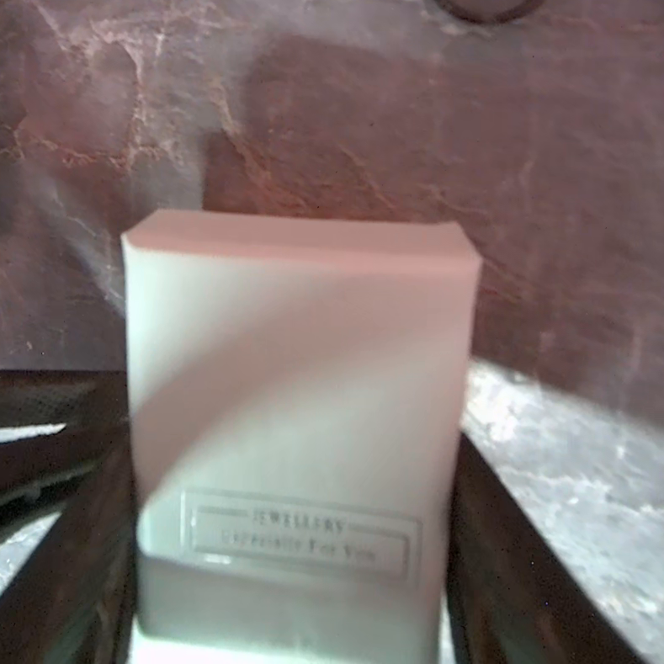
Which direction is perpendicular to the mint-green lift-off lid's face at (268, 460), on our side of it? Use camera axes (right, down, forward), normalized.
[-0.02, 0.38, -0.93]

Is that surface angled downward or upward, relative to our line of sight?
down

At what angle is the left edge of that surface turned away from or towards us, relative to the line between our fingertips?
away by 6°

